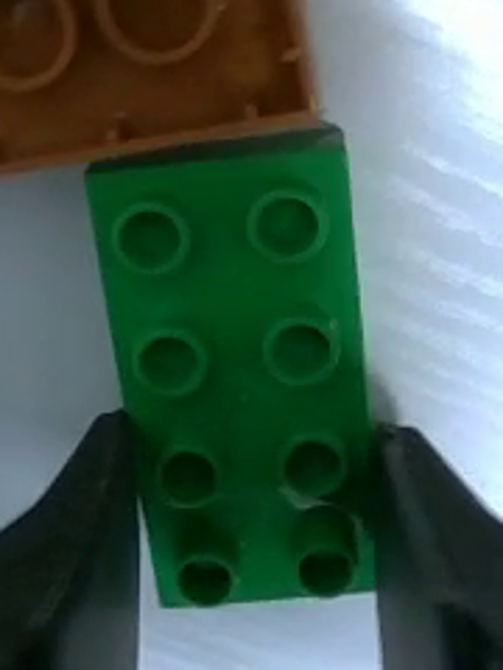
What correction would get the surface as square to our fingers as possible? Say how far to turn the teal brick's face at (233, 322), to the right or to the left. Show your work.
Normal (right, down, forward): x=-0.04, y=0.38, z=-0.92
Fingers: x=0.01, y=-0.78, z=0.62
Result: Turn it right by 1°.
